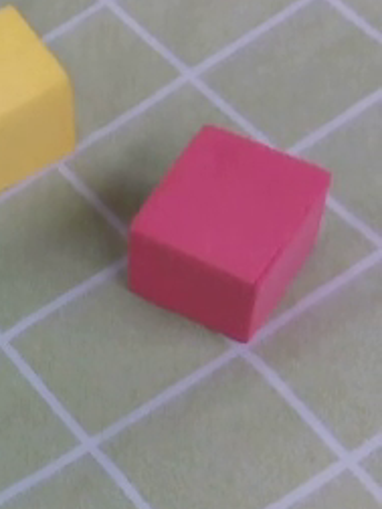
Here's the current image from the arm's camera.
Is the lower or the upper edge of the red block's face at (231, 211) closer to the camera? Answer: lower
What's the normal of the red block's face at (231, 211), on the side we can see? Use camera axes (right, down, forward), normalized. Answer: (0.04, -0.47, -0.88)
